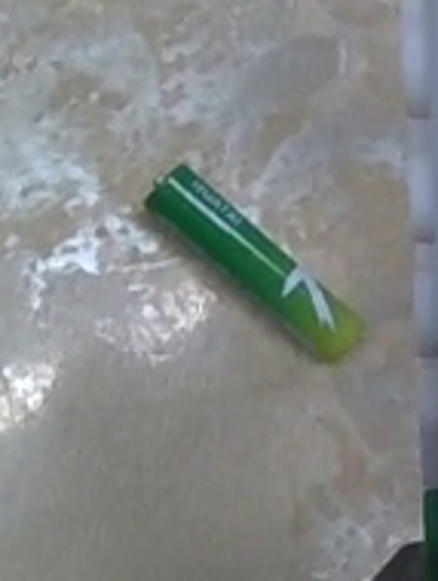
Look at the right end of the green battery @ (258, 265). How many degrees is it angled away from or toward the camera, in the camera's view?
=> 2° toward the camera
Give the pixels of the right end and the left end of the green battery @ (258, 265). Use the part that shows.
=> (351, 347) and (160, 178)
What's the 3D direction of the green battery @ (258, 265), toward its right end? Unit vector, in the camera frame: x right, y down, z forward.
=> (0.74, 0.67, -0.04)
